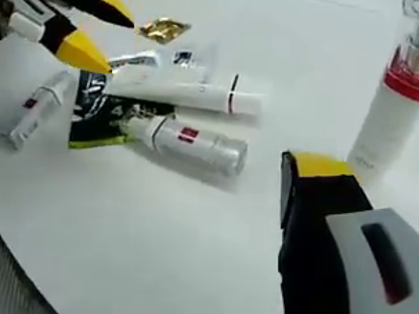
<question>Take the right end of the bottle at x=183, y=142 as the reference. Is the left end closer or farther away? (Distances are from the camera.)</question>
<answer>Farther away.</answer>
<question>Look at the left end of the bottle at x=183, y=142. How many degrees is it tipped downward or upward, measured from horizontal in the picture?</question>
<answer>Up by 20 deg.</answer>
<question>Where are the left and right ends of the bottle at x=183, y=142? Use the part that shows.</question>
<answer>x=122, y=118 and x=244, y=162</answer>
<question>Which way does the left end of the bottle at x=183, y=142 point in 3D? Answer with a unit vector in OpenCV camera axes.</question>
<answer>x=-0.90, y=-0.33, z=0.28</answer>
